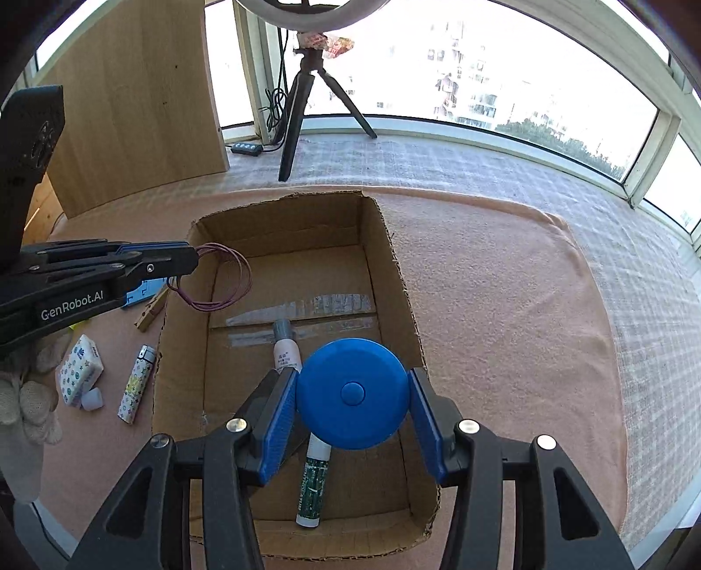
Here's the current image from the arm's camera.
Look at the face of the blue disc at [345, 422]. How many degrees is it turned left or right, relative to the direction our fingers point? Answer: 4 deg left
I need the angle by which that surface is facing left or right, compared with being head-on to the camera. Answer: 4 deg left
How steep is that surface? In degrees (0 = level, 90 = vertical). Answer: 14 deg
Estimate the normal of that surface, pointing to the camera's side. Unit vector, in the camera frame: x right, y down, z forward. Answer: [-0.06, -0.36, -0.93]
